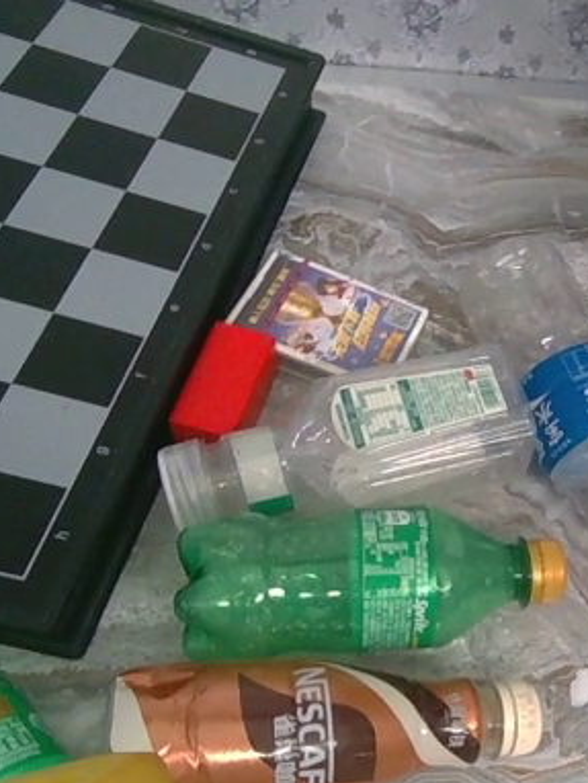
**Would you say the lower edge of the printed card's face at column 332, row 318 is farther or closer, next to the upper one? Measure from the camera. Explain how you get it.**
Normal (right, down, forward): x=-0.02, y=-0.53, z=-0.85
Result: closer

